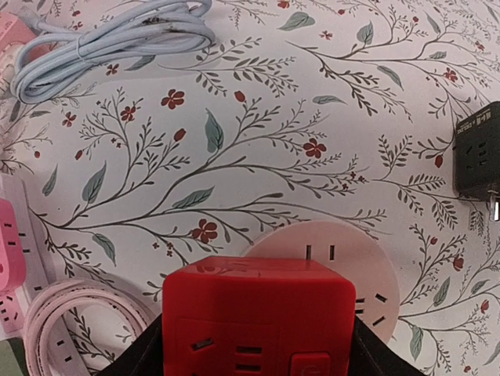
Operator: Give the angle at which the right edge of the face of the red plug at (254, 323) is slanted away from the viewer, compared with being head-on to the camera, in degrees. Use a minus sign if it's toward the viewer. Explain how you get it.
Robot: Normal (right, down, forward): [-0.03, -0.14, -0.99]
Result: -1
